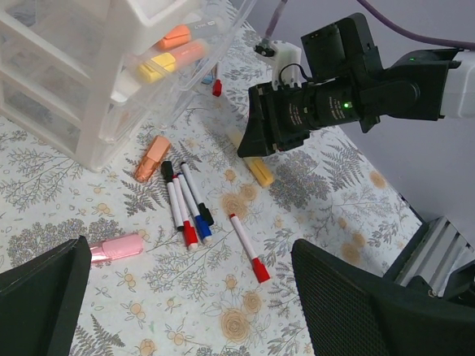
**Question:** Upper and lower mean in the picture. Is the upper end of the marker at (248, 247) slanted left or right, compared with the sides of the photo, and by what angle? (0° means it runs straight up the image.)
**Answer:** Left by 26 degrees.

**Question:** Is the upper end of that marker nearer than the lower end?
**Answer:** No.

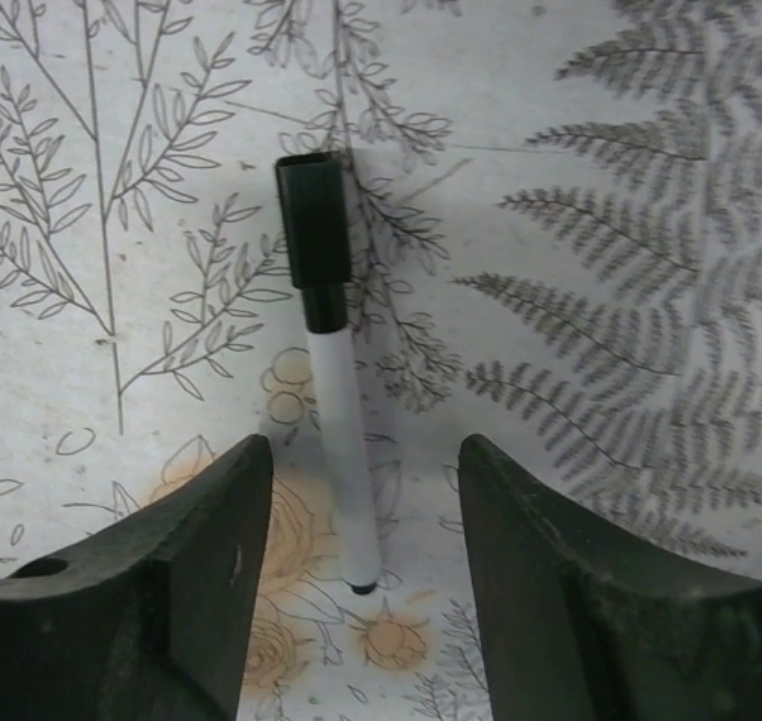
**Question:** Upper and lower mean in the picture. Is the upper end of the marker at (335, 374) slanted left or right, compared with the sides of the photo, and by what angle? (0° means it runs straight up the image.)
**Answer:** Left by 8 degrees.

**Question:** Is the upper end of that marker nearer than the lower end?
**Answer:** Yes.

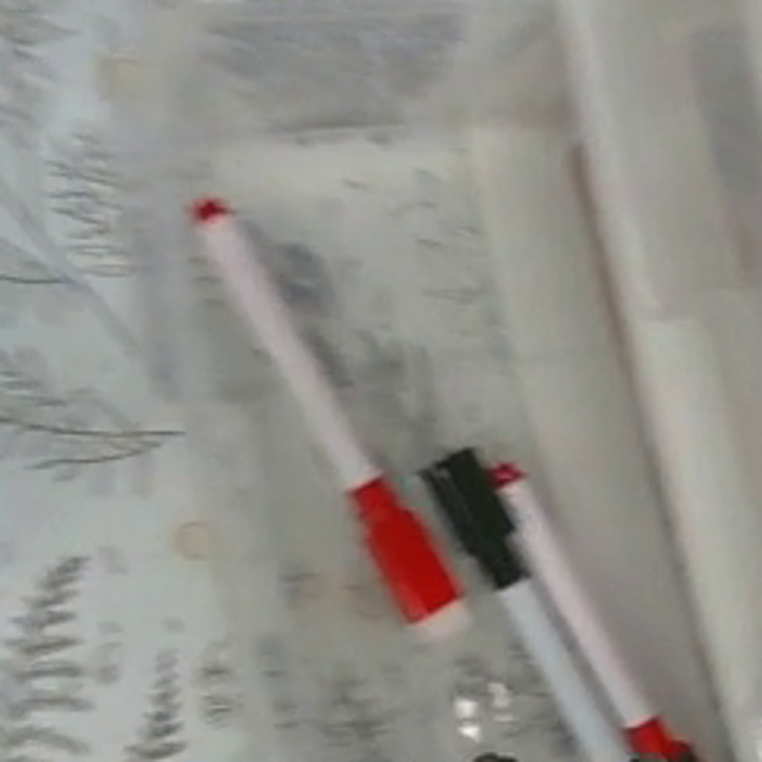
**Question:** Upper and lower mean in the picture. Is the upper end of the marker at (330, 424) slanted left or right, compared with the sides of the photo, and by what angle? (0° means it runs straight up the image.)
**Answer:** Left by 30 degrees.

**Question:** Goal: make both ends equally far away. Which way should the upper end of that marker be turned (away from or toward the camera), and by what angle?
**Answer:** Turn it toward the camera by 7 degrees.

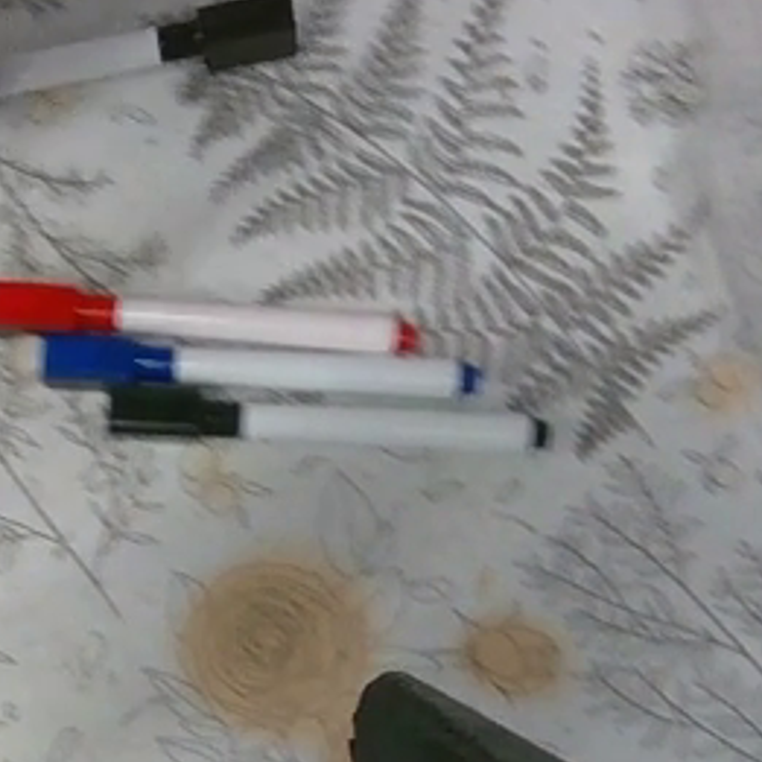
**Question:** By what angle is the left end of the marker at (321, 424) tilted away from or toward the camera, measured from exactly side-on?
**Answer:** Toward by 7 degrees.

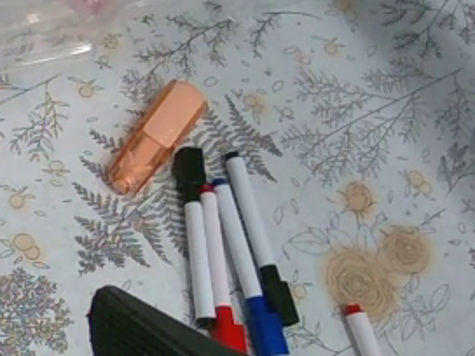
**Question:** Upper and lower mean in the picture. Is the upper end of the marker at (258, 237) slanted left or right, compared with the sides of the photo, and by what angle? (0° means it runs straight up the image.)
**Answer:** Left by 18 degrees.

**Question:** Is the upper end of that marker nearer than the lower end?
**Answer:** No.

